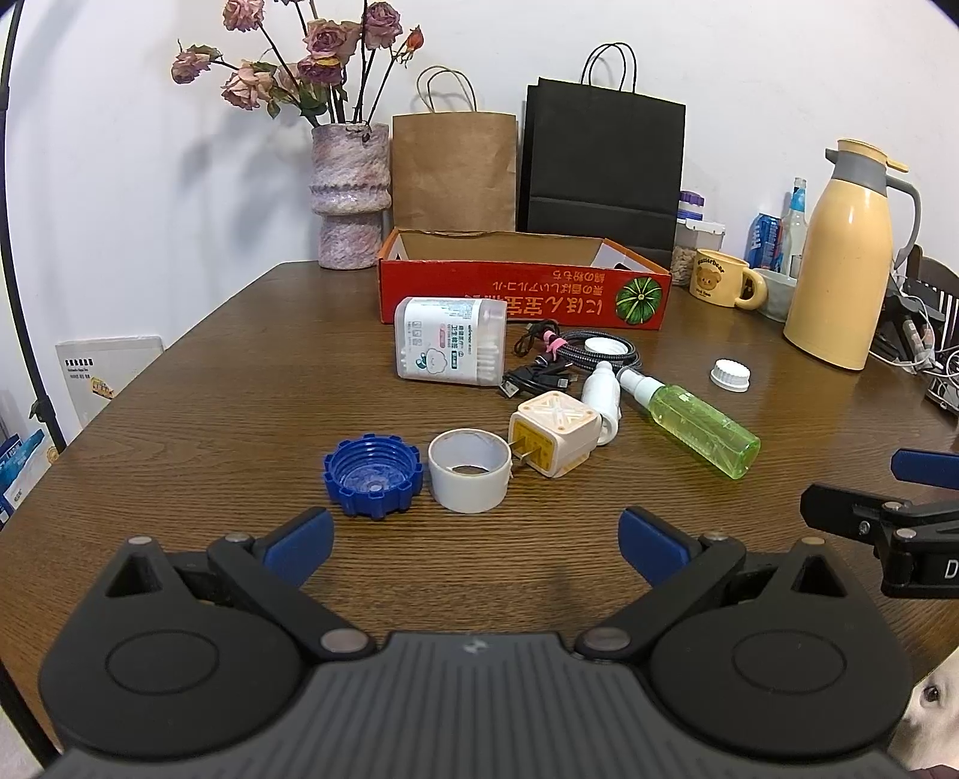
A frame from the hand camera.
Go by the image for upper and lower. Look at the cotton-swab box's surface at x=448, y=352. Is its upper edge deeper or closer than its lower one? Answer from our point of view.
closer
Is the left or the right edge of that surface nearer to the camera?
right
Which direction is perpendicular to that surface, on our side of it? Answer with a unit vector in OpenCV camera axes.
[-0.10, 0.46, -0.88]
